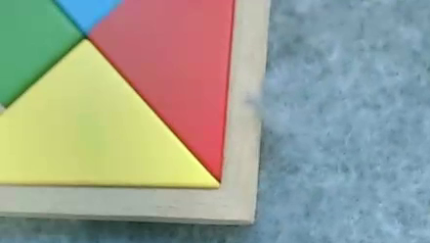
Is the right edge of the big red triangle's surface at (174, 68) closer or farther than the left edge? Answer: closer
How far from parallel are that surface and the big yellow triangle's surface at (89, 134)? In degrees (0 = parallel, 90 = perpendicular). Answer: 1°
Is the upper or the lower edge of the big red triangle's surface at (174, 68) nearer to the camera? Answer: lower
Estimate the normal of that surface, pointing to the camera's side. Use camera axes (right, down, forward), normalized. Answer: (-0.28, -0.38, -0.88)
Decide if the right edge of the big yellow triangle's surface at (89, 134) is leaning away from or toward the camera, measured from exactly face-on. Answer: toward
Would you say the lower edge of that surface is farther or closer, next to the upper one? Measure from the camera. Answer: closer
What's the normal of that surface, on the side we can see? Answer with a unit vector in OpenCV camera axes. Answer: (-0.30, -0.36, -0.88)
